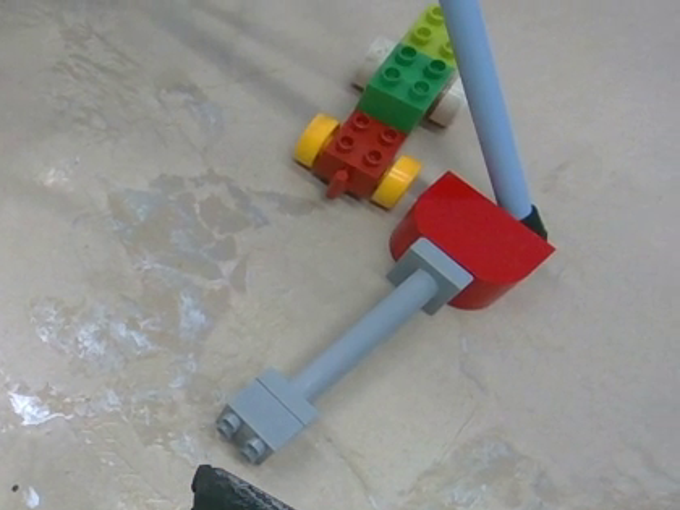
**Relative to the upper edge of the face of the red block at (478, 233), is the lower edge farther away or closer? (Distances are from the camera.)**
closer

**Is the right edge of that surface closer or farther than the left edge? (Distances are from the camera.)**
farther

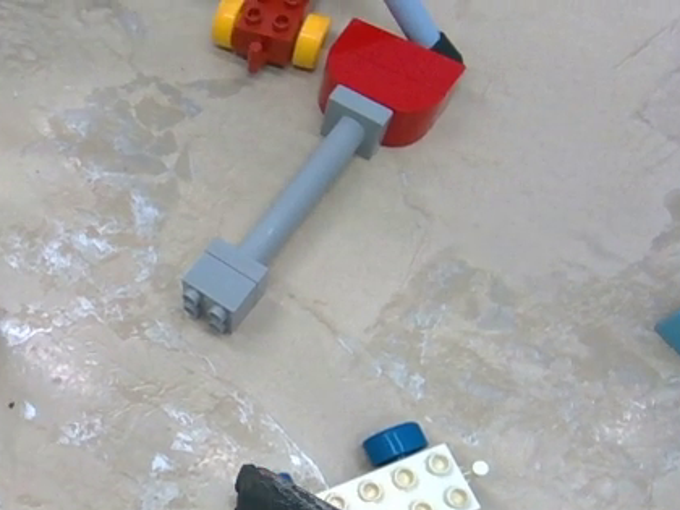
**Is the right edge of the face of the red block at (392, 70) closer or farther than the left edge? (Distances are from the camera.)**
farther

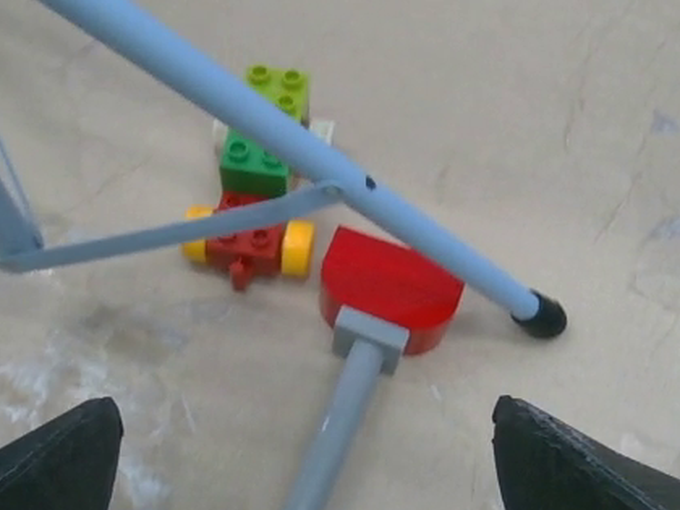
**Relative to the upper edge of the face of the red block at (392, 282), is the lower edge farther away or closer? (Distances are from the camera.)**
closer

